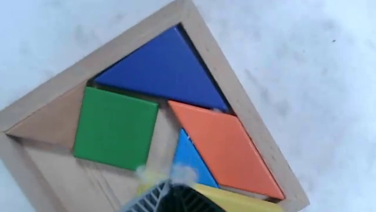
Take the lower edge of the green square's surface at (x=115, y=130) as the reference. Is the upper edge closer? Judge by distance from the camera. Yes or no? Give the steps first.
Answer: Normal (right, down, forward): [-0.02, 0.07, -1.00]
Result: Yes.
